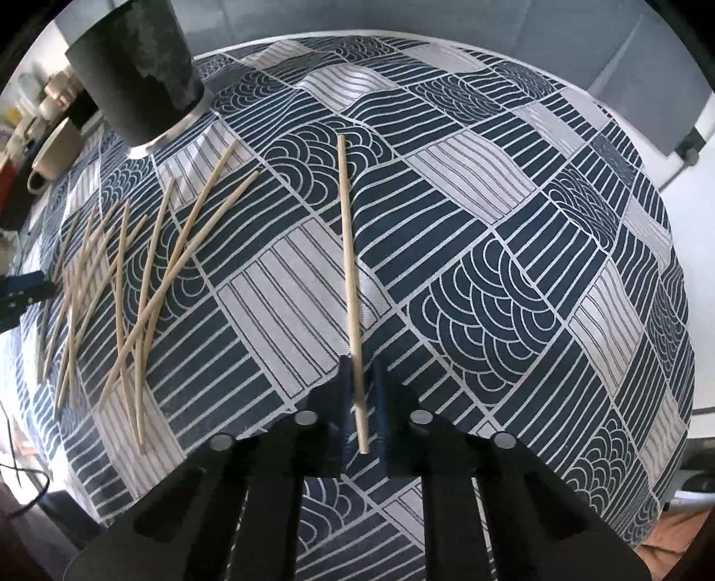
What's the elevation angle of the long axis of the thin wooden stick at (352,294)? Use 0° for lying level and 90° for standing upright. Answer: 2 degrees
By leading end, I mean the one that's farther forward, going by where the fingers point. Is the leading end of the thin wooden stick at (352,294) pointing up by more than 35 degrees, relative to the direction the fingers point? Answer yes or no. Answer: yes
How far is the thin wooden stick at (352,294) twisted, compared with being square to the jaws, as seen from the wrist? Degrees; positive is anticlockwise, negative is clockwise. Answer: 5
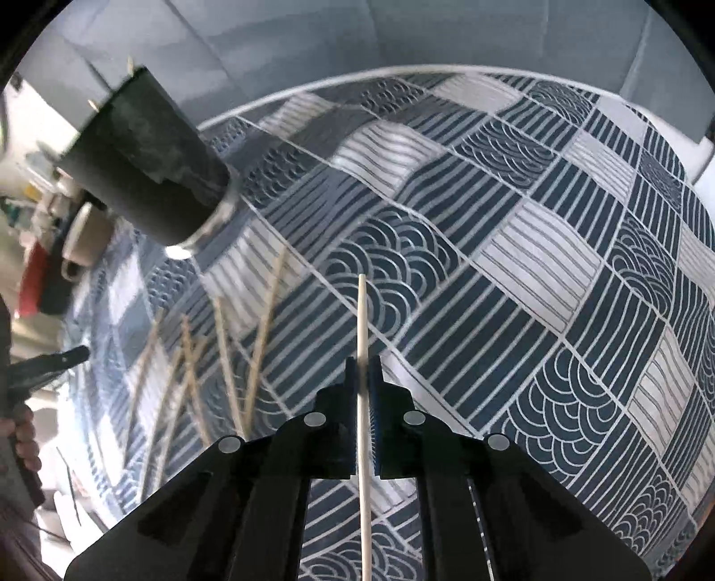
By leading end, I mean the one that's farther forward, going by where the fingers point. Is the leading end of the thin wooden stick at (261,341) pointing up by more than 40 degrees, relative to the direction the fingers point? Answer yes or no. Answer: yes
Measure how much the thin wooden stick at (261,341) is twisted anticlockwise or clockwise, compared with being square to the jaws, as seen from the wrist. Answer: clockwise by 10 degrees
